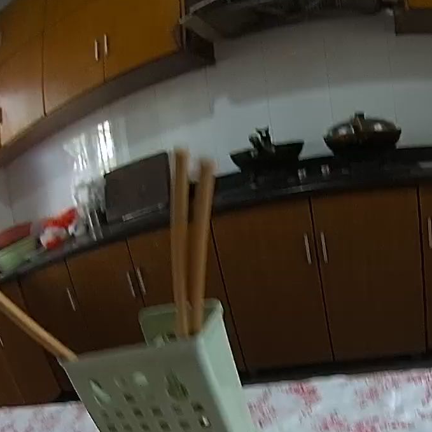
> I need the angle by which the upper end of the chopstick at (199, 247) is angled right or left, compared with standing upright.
Right by 15°.
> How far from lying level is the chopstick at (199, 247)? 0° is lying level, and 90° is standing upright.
62°.
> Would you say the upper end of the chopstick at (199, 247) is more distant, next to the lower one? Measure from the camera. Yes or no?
No.
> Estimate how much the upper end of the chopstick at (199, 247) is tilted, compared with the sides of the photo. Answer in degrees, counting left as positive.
-4
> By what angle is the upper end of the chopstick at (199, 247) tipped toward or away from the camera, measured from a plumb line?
Toward by 24°.
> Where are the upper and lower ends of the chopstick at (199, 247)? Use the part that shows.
(208, 159) and (196, 334)
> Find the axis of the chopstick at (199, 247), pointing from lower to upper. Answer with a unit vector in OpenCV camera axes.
[0.08, -0.88, -0.47]
